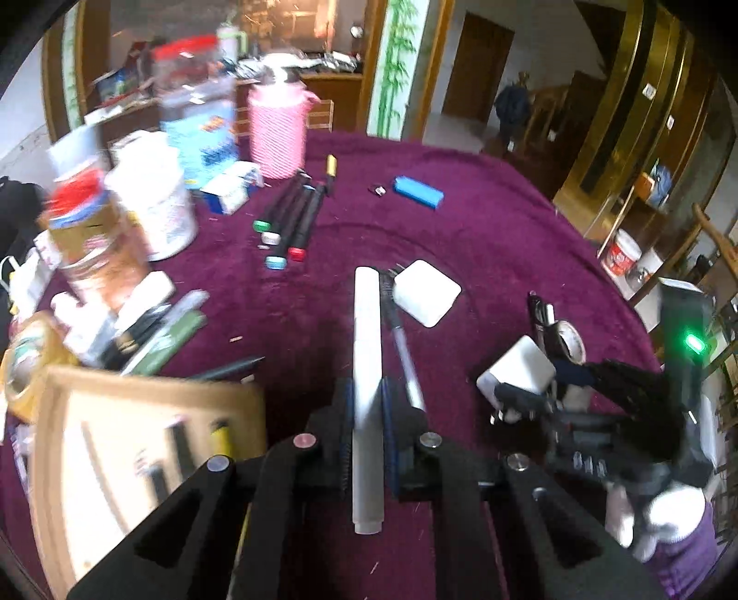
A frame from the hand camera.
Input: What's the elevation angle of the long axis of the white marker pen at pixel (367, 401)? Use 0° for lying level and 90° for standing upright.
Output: 8 degrees
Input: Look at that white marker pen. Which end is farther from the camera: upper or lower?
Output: upper
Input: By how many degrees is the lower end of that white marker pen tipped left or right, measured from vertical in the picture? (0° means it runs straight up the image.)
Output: 0 degrees
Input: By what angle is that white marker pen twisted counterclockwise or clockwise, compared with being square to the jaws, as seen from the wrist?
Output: 0 degrees
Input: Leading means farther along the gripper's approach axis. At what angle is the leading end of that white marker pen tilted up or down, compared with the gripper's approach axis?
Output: 46 degrees up
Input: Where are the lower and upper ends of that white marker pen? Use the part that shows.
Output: (367, 534) and (367, 266)
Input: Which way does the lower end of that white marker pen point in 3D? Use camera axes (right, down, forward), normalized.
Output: x=0.00, y=0.86, z=-0.51
